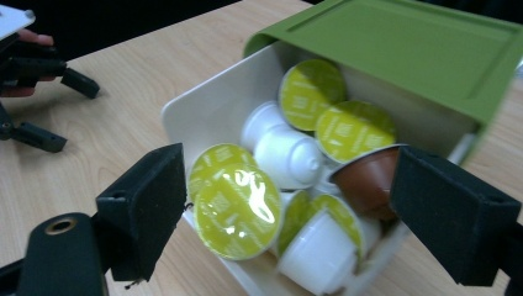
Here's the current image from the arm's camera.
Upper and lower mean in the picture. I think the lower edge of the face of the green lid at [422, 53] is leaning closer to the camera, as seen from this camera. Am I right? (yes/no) yes
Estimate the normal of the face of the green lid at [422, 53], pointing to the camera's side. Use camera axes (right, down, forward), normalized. x=0.00, y=-0.70, z=-0.72
